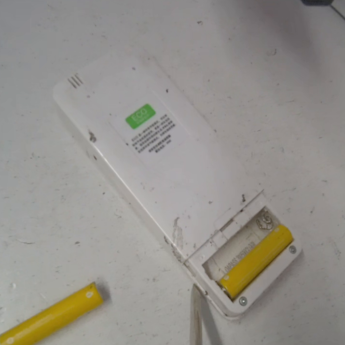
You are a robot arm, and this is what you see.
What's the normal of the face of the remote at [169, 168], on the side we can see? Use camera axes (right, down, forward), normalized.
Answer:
(0.18, -0.47, -0.86)
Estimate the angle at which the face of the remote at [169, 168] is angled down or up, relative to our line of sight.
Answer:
up by 29°
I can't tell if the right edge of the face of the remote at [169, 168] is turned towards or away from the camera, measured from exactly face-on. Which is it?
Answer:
away from the camera
